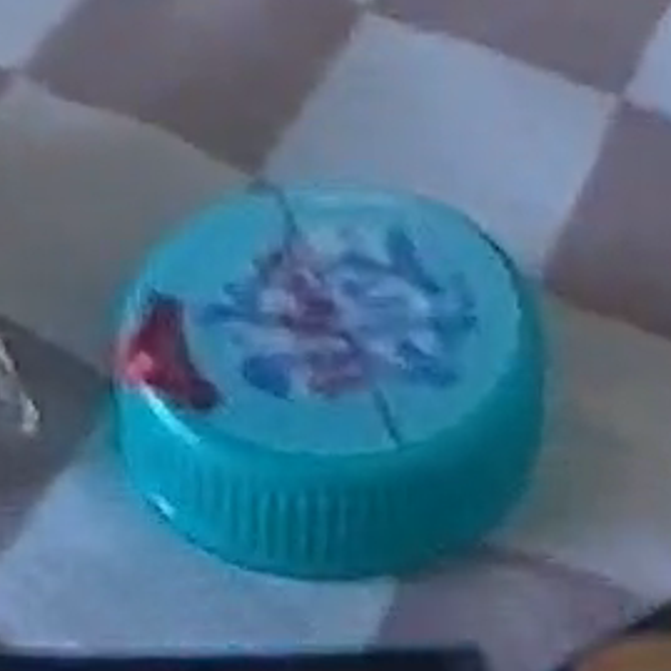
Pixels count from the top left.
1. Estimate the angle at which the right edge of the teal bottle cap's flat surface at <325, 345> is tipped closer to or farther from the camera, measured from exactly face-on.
2° farther
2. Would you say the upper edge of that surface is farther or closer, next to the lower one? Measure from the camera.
Farther
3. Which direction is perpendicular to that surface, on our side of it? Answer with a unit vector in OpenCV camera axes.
(0.03, -0.66, -0.75)
